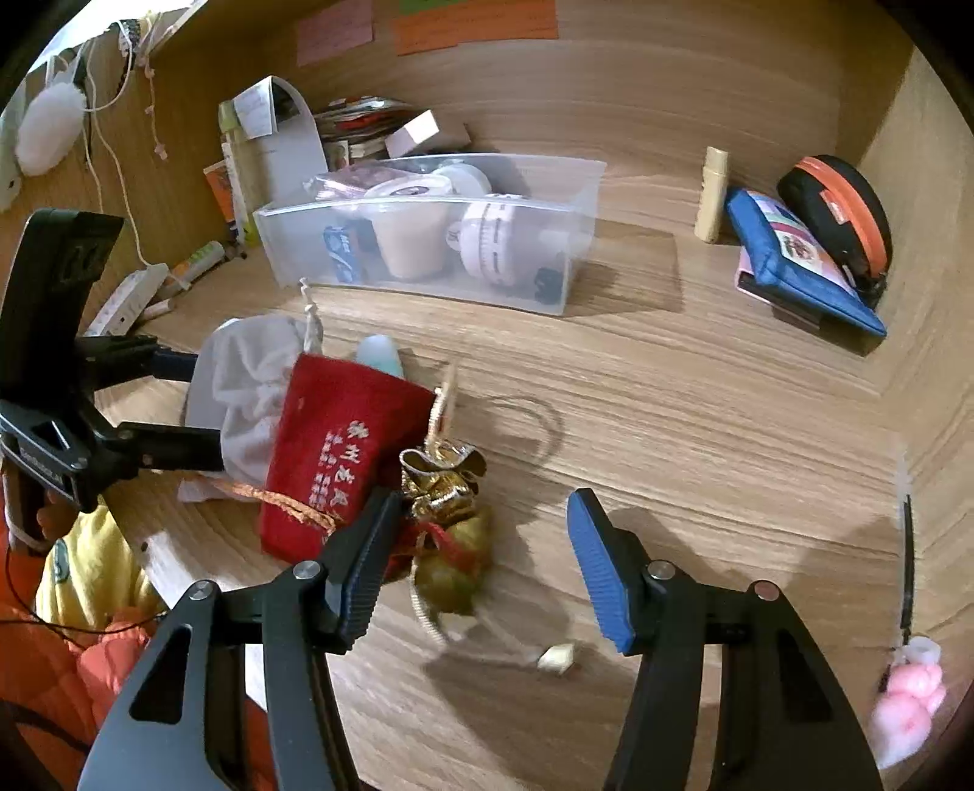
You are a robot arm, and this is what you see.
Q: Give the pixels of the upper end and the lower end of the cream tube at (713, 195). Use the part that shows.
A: (717, 148) and (706, 242)
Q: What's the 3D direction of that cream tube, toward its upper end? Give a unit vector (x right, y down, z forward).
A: [-0.11, -0.69, -0.72]
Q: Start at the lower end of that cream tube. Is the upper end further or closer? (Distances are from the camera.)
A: Closer.
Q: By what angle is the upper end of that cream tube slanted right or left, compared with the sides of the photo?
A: 7° right.
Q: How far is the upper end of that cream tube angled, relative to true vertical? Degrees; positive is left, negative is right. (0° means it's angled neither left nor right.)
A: 2
